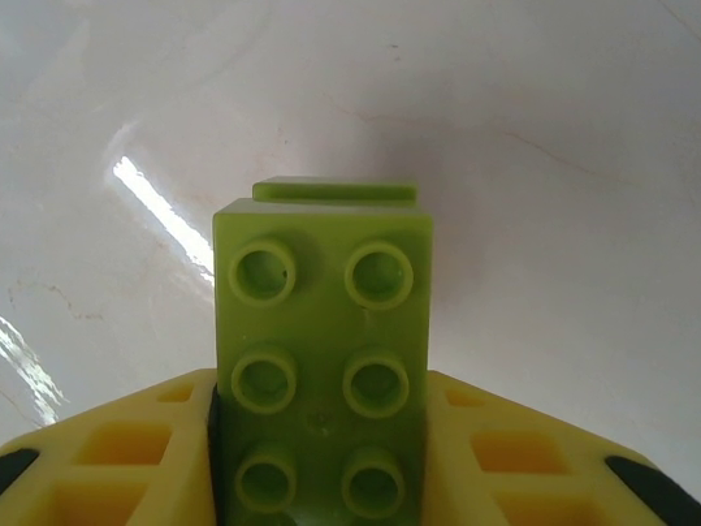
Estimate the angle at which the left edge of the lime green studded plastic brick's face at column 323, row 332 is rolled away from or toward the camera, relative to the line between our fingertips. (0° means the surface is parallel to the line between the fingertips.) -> away from the camera by 3 degrees
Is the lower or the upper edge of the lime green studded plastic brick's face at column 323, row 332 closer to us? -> the upper edge
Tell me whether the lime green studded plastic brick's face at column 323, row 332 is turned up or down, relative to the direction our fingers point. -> up
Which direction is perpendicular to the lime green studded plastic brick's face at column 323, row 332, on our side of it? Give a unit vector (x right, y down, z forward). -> (0.01, 0.22, -0.98)
